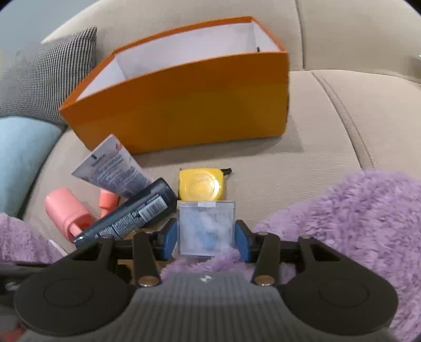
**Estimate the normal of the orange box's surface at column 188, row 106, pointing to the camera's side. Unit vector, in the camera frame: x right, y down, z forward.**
(-0.02, 0.84, -0.55)

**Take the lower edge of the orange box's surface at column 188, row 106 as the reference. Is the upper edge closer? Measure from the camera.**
yes

